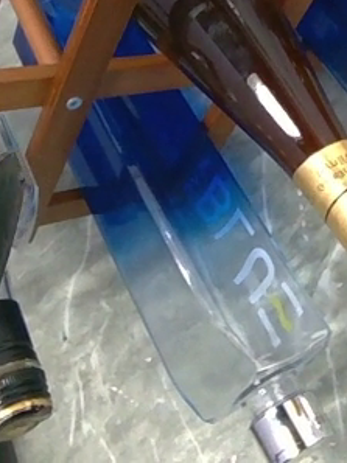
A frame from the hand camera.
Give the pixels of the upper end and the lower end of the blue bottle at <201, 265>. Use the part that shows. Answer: <111, 94> and <301, 453>
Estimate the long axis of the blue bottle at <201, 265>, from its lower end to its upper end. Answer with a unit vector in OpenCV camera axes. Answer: x=-0.41, y=-0.78, z=0.48
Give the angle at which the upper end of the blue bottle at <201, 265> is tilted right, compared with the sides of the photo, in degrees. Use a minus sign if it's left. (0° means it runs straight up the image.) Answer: -28
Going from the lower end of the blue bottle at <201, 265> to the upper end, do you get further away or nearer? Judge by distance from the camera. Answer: Further away
